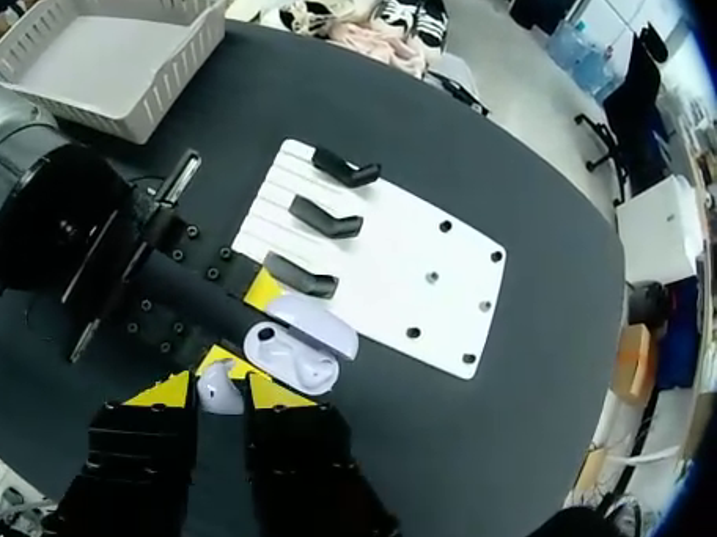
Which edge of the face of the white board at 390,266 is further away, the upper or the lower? upper
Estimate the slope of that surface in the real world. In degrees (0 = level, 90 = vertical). 1 deg
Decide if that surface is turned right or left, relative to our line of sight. right
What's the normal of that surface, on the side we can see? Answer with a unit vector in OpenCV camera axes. x=0.29, y=-0.17, z=-0.94
